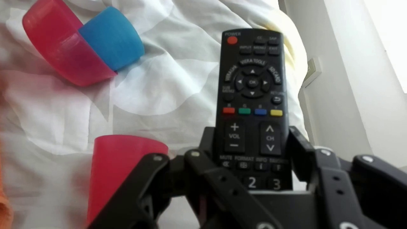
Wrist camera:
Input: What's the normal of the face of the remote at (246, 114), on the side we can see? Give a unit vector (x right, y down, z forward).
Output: x=-0.11, y=-0.33, z=-0.94
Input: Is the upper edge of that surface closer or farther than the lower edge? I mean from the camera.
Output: farther
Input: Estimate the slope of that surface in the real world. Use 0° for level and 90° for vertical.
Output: 19 degrees
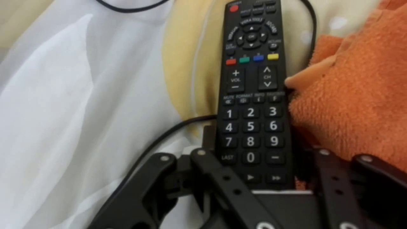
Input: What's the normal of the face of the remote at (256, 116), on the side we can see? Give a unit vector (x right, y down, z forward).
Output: x=-0.24, y=-0.39, z=-0.89
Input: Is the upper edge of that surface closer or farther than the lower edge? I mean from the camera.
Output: farther
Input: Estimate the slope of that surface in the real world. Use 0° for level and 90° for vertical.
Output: 12 degrees
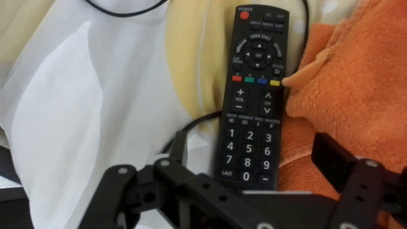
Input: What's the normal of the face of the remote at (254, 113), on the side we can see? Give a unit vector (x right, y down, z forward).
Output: x=-0.06, y=-0.24, z=-0.97
